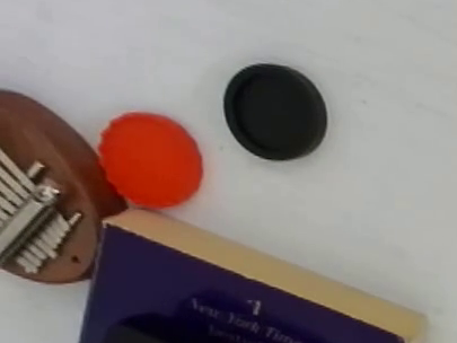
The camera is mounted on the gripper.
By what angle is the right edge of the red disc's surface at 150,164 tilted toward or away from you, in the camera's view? toward by 25 degrees
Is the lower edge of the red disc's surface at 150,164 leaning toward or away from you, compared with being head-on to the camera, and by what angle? away by 4 degrees
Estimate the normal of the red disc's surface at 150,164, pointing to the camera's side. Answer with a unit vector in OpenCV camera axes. (-0.36, 0.06, -0.93)
